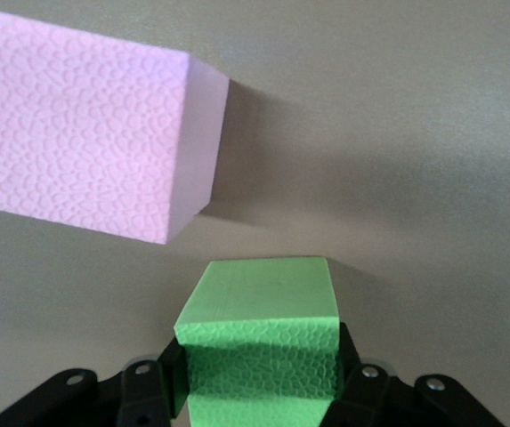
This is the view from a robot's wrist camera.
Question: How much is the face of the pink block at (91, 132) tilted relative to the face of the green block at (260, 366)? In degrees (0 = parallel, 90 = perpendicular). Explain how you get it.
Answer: Normal (right, down, forward): x=-0.12, y=0.24, z=-0.96
Other normal: x=-0.10, y=0.22, z=-0.97
Result: 2°

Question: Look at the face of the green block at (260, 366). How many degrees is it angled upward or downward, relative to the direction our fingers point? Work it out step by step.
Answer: Normal (right, down, forward): x=-0.10, y=0.22, z=-0.97
Fingers: x=0.10, y=-0.08, z=0.99
Result: Downward by 8°

